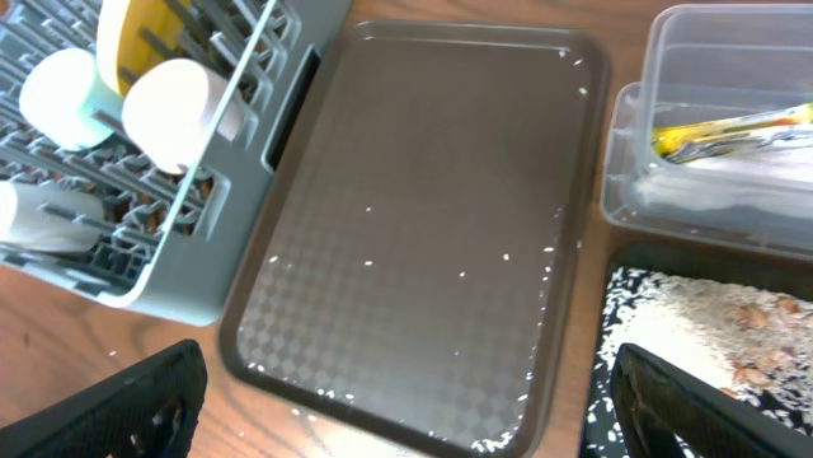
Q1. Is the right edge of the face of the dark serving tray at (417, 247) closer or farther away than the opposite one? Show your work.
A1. Normal (right, down, forward): (-0.23, -0.32, -0.92)
Result: Closer

